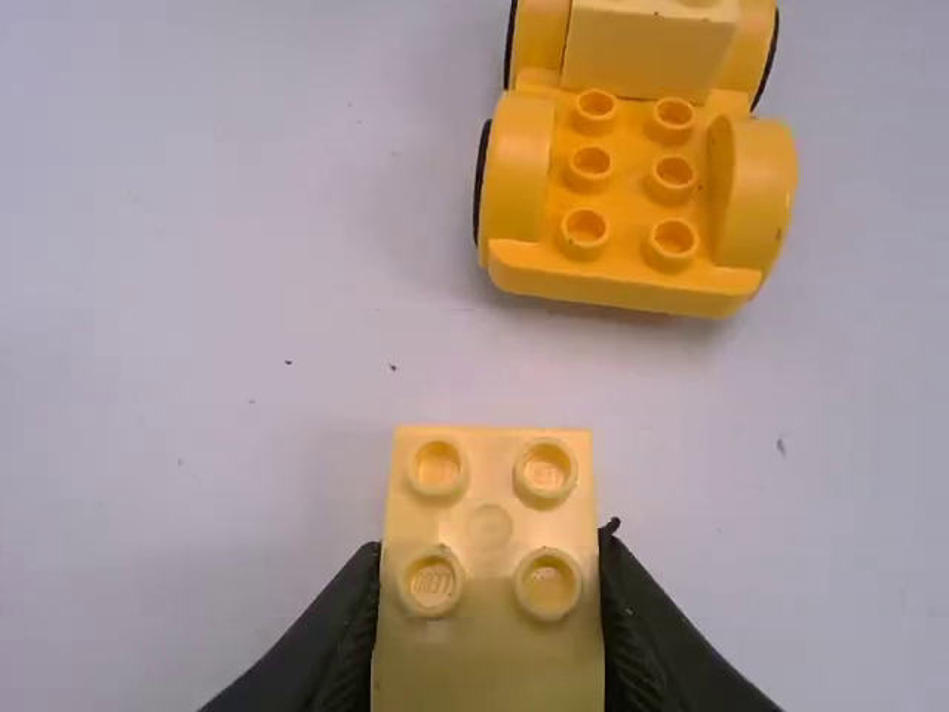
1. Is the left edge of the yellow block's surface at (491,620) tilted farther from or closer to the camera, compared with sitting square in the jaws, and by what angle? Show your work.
Normal (right, down, forward): x=-0.02, y=-0.38, z=-0.92
Line between the fingertips: x=1.00, y=-0.01, z=-0.03
Result: 0°
